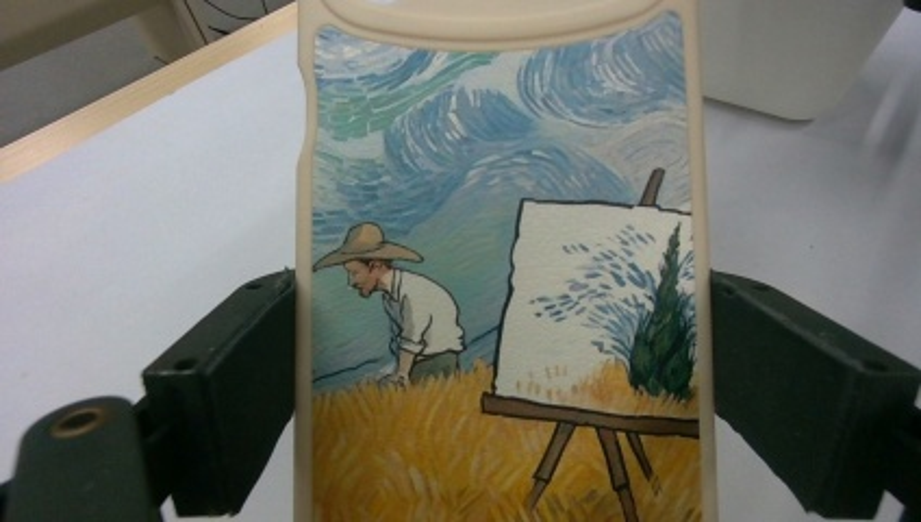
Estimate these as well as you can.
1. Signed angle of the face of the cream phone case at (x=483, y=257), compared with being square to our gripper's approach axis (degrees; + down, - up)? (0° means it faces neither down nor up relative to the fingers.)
-22
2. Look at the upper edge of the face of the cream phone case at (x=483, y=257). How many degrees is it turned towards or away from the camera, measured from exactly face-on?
5 degrees away
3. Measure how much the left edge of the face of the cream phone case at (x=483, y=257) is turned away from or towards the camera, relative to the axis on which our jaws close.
1 degree away
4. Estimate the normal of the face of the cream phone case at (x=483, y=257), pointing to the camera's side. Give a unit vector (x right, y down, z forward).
(-0.02, -0.09, -1.00)
